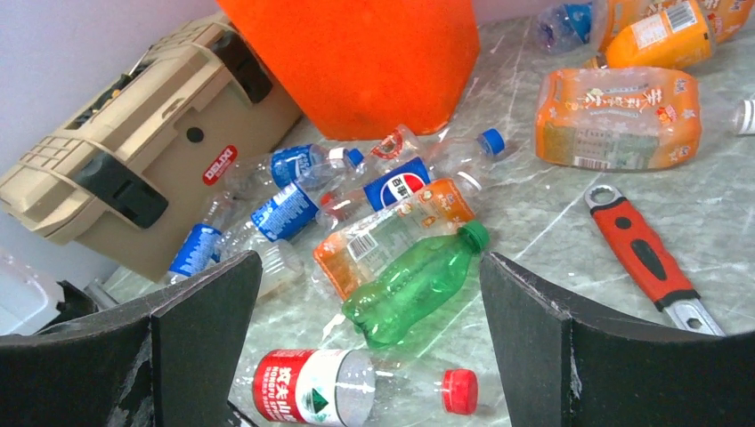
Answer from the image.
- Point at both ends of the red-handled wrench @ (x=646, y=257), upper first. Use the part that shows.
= (x=594, y=185) and (x=707, y=341)
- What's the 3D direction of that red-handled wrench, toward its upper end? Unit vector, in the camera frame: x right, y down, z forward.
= x=-0.10, y=-0.72, z=0.69
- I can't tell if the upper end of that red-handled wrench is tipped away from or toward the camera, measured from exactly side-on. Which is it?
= away
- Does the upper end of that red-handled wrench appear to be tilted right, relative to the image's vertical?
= no
